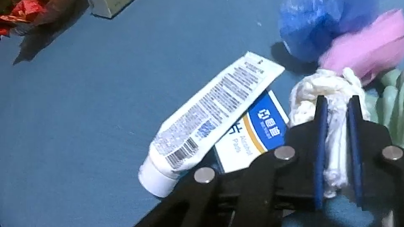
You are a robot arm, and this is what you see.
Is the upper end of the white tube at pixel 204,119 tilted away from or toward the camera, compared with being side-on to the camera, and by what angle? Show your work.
Ends: upper 268,52; lower 144,187
Axis, lower to upper (right, down, forward): [0.70, -0.71, 0.07]
Result: away by 4°

